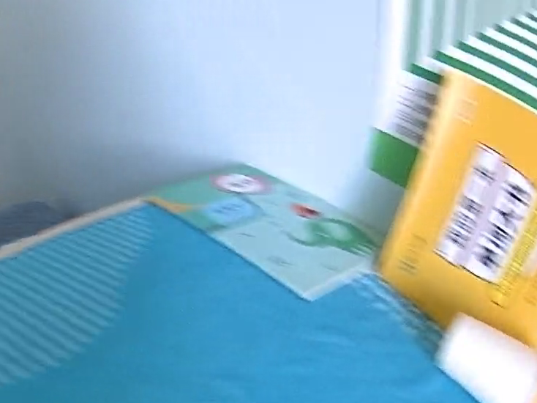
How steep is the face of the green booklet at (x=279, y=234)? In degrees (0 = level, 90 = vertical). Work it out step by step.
Normal (right, down, forward): (0.10, -0.89, -0.44)
Up: (0.12, -0.89, -0.43)
Result: 1 degree

